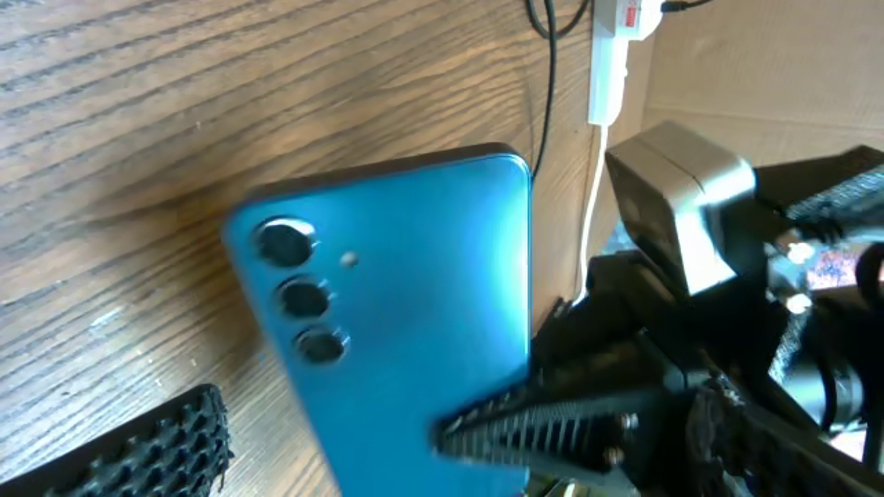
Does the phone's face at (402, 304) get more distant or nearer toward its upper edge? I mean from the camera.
nearer
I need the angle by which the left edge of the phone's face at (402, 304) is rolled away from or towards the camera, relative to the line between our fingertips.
towards by 14 degrees
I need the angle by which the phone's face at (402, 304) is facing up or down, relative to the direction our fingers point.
down by 5 degrees
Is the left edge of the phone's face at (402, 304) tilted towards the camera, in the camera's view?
yes
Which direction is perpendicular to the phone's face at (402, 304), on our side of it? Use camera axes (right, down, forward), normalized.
[0.23, 0.50, -0.83]
